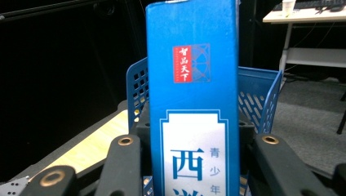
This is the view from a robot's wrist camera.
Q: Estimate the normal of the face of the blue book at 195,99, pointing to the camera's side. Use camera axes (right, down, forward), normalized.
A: x=-0.17, y=0.10, z=-0.98
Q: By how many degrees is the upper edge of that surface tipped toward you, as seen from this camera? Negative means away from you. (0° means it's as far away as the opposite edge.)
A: 6
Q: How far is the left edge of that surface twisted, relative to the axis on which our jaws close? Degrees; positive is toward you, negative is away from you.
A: -10
